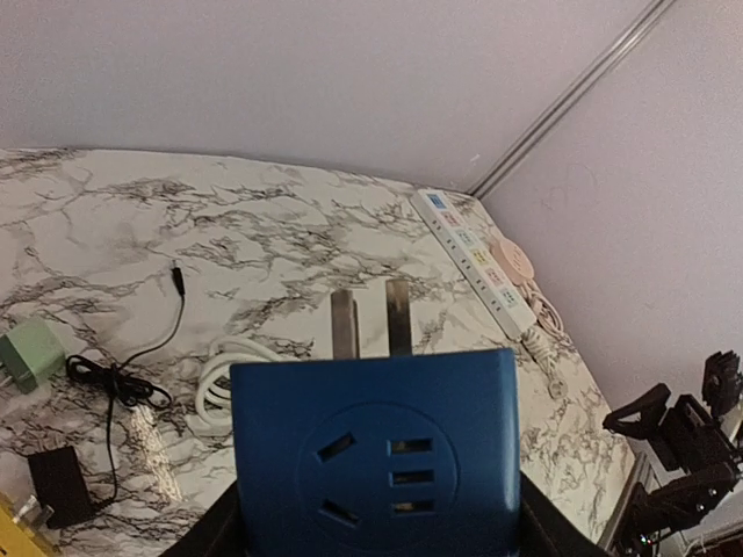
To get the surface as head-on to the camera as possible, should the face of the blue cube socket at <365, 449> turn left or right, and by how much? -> Turn it 3° right.
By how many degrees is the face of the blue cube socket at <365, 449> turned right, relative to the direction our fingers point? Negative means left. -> 1
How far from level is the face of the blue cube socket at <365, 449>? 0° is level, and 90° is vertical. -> 46°.
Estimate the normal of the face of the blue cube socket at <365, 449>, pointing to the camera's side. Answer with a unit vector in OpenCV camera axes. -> x=-0.03, y=-0.20, z=-0.98
